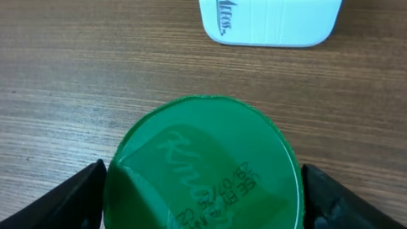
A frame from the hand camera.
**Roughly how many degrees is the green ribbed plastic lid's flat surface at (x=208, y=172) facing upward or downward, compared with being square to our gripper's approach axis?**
up by 45 degrees

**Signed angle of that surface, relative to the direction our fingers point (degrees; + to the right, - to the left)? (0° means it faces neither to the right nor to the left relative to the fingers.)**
-8

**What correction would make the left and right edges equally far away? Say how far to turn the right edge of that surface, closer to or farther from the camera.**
turn it farther from the camera by 5 degrees

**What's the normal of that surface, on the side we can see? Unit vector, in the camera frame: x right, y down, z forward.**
x=-0.10, y=-0.22, z=-0.97

